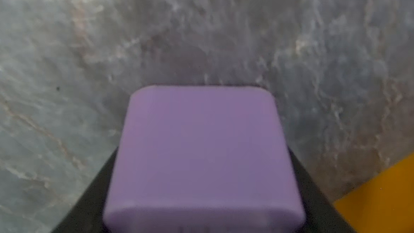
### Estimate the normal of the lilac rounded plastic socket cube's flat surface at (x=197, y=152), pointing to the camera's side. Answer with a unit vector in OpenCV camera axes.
x=0.06, y=-0.39, z=-0.92

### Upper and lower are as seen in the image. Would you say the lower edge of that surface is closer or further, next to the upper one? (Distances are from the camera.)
closer

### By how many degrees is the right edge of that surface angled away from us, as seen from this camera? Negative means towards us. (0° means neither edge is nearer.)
2

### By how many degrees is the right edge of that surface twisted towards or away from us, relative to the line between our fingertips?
1° away

